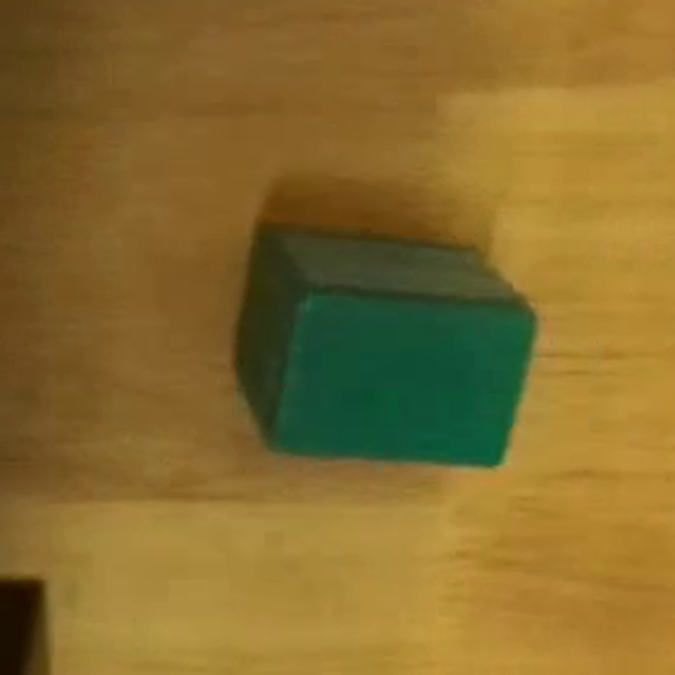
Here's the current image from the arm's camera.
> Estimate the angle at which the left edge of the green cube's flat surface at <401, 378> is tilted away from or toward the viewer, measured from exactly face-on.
11 degrees toward the viewer
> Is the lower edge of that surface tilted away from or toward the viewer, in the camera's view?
away from the viewer
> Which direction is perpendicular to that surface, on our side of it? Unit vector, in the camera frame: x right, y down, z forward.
[0.14, 0.32, -0.94]
